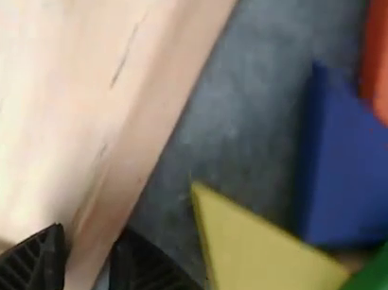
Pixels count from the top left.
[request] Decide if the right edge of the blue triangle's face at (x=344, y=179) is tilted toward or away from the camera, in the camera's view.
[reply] Away from the camera
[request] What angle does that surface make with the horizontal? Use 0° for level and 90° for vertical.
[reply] 3 degrees
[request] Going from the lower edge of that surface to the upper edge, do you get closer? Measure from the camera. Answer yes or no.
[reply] Yes
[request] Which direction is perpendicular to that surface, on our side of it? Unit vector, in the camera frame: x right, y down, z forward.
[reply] (0.18, 0.27, -0.95)
